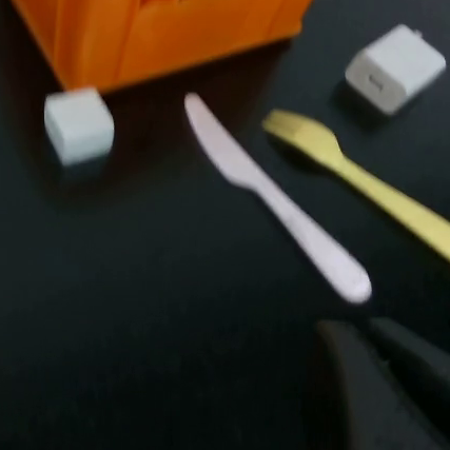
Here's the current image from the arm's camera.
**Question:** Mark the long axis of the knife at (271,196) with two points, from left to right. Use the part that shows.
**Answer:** (178,104) and (371,296)

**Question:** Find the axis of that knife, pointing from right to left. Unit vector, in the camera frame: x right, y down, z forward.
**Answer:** x=-0.66, y=-0.72, z=0.23

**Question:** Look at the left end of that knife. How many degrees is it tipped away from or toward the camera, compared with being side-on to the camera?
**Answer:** Away by 13°

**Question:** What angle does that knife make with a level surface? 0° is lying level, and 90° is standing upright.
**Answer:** 1°

